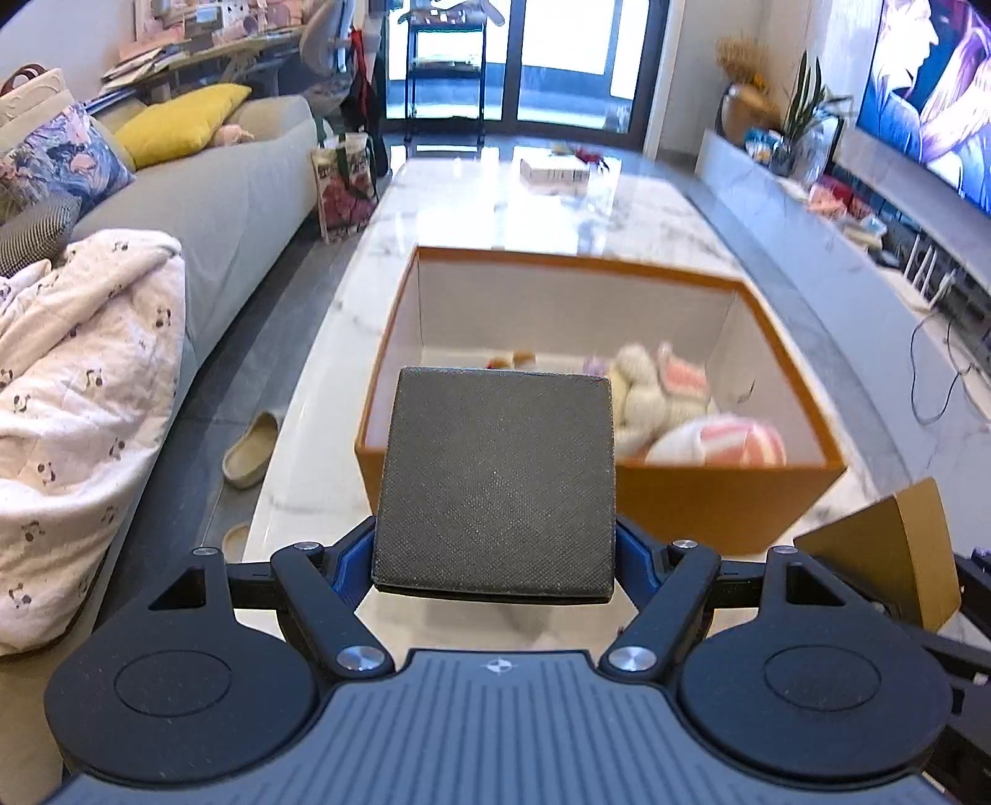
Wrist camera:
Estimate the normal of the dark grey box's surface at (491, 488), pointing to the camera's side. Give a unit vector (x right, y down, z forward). x=-0.01, y=-0.42, z=-0.91
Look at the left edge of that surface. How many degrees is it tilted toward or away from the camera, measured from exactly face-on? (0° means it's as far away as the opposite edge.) 1° away
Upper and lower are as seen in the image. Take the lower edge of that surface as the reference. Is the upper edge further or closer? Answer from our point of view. further
